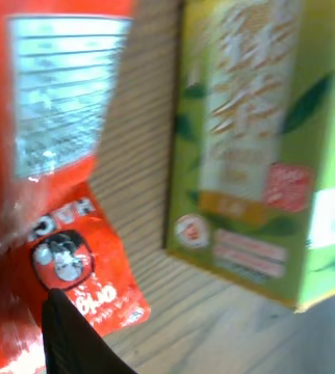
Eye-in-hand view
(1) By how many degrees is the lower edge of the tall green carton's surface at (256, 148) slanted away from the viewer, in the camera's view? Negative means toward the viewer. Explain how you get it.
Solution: Normal (right, down, forward): x=-0.66, y=0.11, z=-0.74
Result: 3
